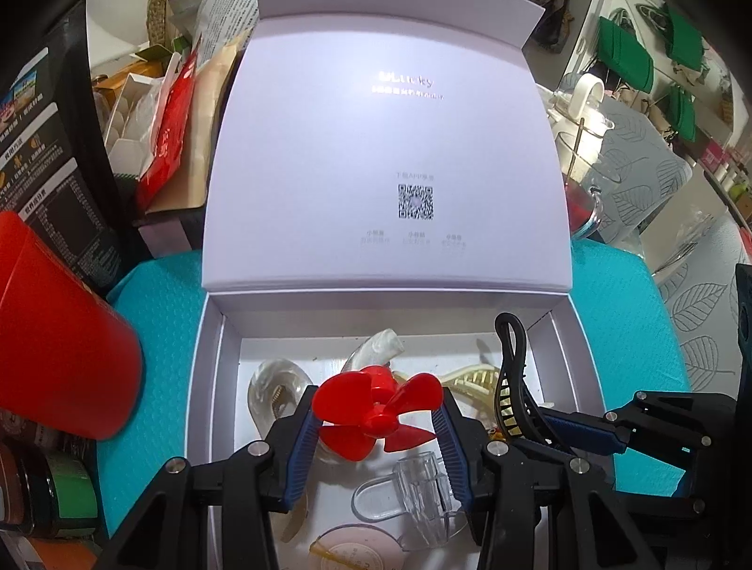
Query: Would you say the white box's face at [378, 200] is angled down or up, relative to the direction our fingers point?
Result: up
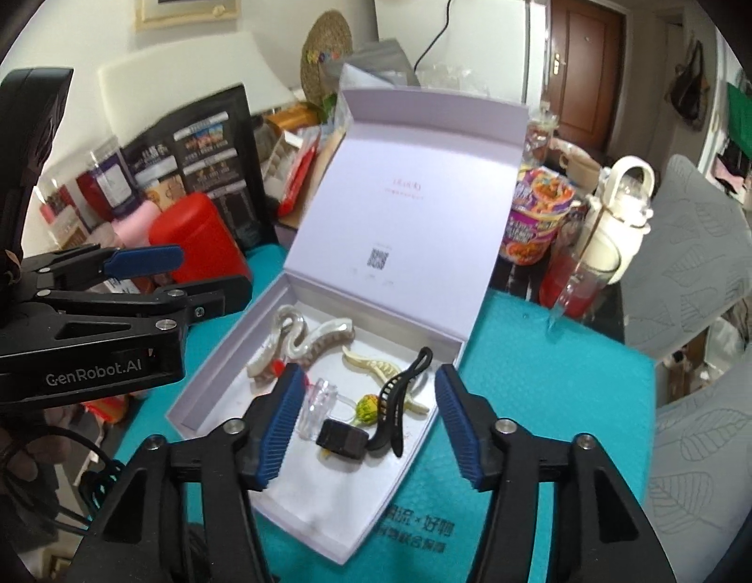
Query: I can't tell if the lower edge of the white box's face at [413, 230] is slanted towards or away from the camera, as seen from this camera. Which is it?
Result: towards
